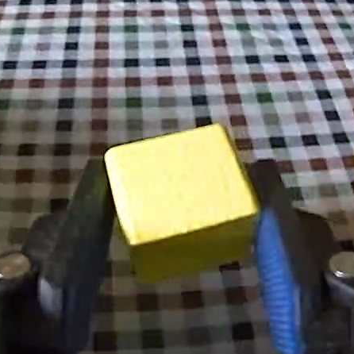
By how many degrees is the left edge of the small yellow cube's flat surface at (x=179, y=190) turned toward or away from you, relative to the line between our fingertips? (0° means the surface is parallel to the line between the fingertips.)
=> away from me by 3 degrees
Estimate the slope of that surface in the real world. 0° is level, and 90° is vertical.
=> 8 degrees
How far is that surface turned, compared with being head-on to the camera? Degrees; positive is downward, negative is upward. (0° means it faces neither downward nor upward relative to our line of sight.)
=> -27
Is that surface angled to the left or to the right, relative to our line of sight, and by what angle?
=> to the left by 3 degrees
